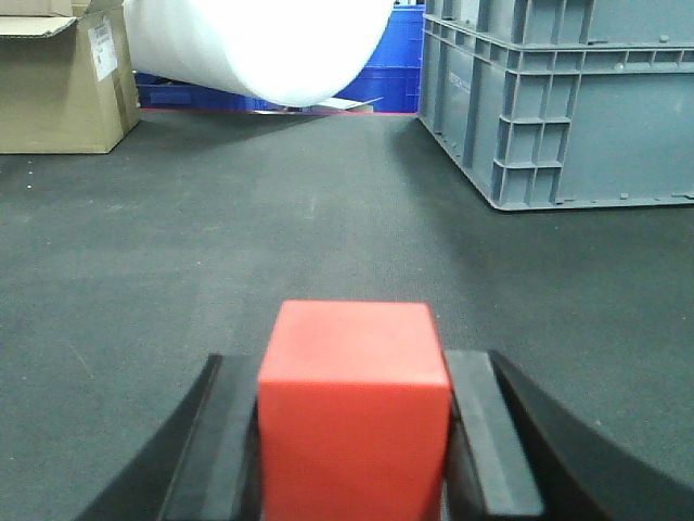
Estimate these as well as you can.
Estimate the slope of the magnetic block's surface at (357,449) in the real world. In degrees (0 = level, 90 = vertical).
87°.

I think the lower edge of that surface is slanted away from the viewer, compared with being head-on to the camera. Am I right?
Yes.

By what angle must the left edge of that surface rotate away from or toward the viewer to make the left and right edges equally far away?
Turn it 4° away from the viewer.

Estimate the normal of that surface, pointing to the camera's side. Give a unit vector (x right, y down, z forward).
(0.03, 0.43, -0.90)

